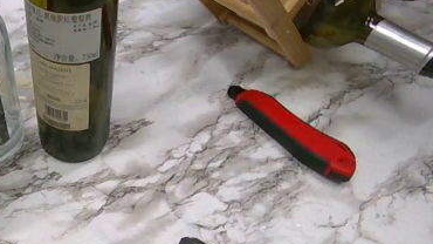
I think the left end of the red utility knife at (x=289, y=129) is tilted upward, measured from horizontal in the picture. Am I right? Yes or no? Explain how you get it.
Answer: Ends: left (x=231, y=85); right (x=351, y=176)
Result: yes
